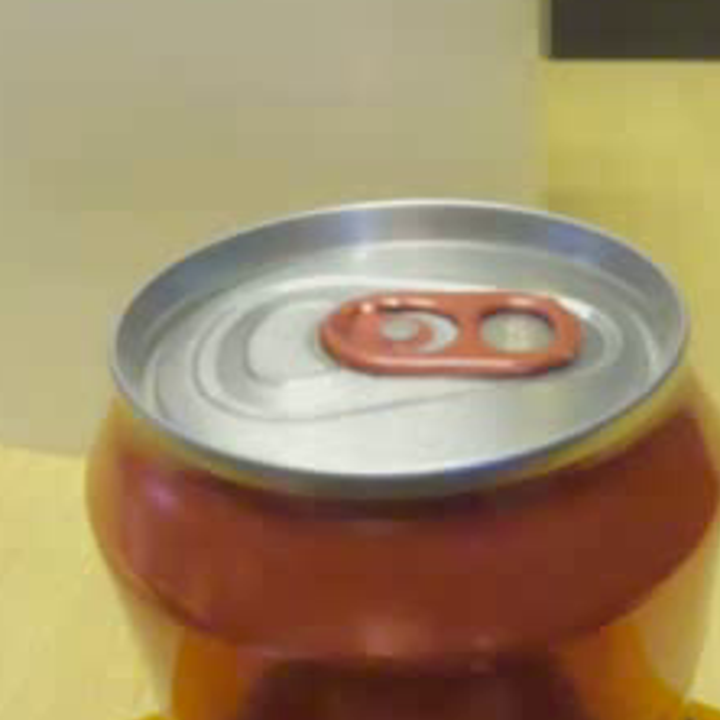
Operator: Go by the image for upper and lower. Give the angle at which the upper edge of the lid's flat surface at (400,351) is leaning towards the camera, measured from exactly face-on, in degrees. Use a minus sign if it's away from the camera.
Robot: -52
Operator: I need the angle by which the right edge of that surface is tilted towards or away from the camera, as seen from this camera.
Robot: Towards by 3 deg
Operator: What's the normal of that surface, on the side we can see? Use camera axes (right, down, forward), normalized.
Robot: x=-0.06, y=-0.78, z=-0.62
